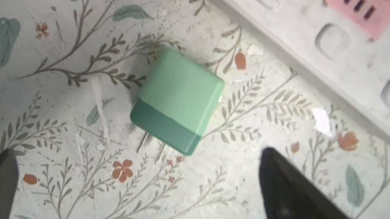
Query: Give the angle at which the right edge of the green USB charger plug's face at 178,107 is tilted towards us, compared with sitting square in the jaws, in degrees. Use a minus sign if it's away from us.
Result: 4
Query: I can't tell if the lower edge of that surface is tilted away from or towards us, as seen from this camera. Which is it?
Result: away
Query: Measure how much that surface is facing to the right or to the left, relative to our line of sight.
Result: right by 5 deg
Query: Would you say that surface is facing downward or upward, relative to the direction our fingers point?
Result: up
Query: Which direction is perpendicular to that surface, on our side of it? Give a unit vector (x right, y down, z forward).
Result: x=0.14, y=0.31, z=-0.94
